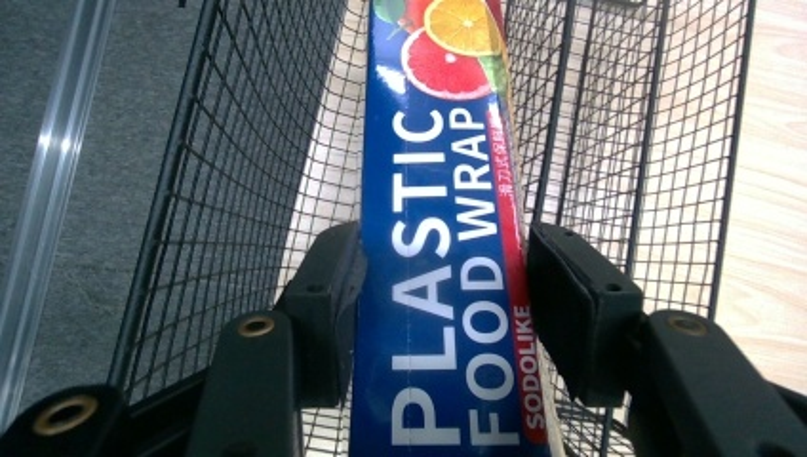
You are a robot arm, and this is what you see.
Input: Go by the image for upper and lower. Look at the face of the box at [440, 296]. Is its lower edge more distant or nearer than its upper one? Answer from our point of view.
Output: Nearer.
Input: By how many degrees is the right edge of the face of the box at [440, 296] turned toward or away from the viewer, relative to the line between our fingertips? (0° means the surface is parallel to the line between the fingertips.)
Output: 2 degrees toward.
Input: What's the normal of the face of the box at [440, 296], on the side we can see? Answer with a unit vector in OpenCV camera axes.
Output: x=-0.03, y=-0.41, z=-0.91
